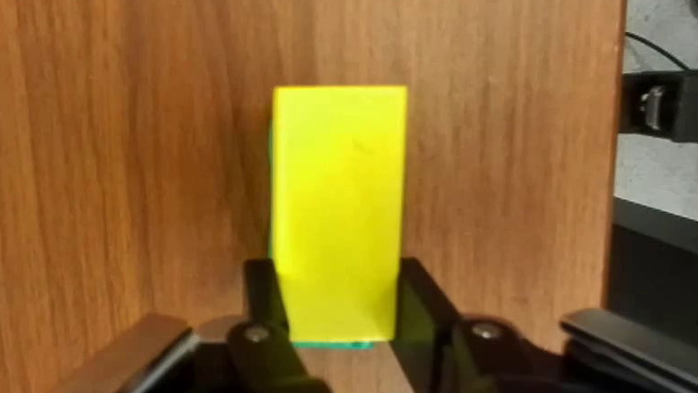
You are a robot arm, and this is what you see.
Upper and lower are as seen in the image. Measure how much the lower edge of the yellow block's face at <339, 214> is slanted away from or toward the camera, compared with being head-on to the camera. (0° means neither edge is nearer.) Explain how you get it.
Normal (right, down, forward): x=0.21, y=0.16, z=-0.96
Result: Away by 11 degrees
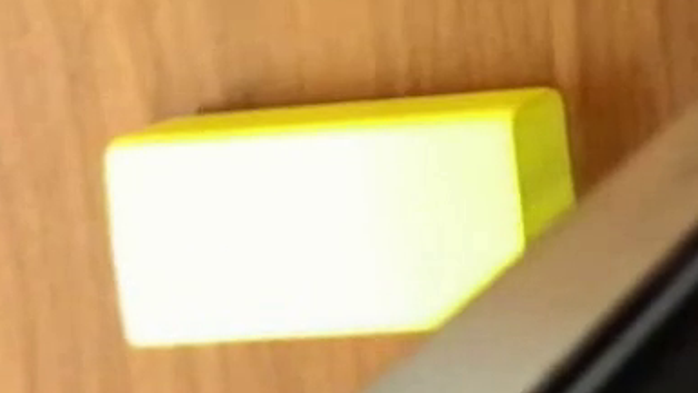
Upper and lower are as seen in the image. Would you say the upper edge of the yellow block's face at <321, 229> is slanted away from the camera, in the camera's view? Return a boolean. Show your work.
Normal (right, down, forward): x=-0.53, y=0.26, z=-0.81
Result: False
